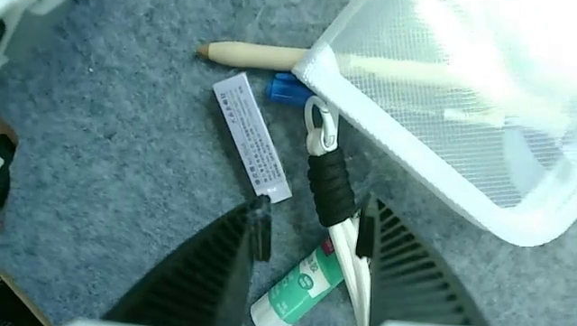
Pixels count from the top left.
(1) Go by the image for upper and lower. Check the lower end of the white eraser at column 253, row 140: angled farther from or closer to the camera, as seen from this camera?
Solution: Farther
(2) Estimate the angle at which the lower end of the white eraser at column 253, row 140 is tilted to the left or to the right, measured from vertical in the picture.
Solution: 22 degrees right
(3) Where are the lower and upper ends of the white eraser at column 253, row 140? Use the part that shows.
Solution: column 278, row 202 and column 227, row 78
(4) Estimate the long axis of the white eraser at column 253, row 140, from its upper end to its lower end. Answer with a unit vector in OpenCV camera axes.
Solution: [0.36, 0.90, 0.23]
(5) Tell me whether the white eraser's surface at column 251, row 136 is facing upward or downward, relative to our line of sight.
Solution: Down
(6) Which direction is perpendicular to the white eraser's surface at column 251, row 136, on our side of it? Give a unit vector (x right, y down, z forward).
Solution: [0.01, 0.24, -0.97]
